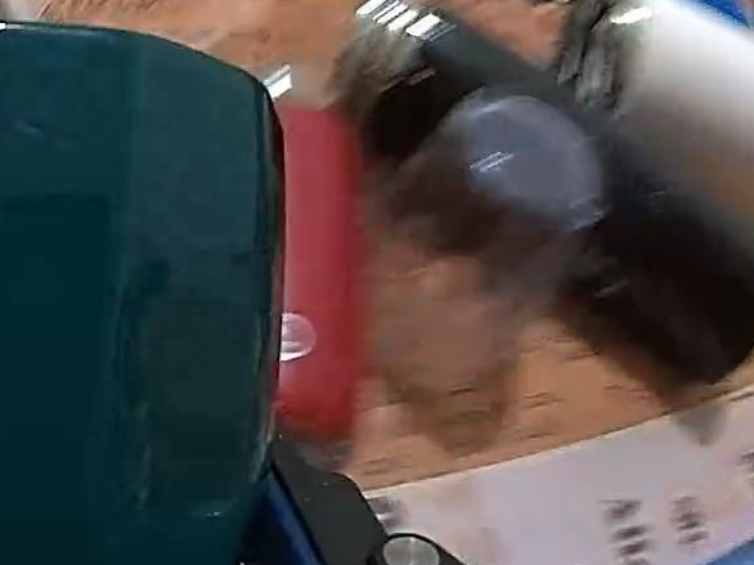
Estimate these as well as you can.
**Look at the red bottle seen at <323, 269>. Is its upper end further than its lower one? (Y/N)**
Y

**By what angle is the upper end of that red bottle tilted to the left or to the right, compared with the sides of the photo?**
0°

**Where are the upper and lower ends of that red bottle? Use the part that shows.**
<318, 96> and <316, 442>

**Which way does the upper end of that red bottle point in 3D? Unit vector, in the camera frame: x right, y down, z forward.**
x=-0.04, y=-0.84, z=0.55

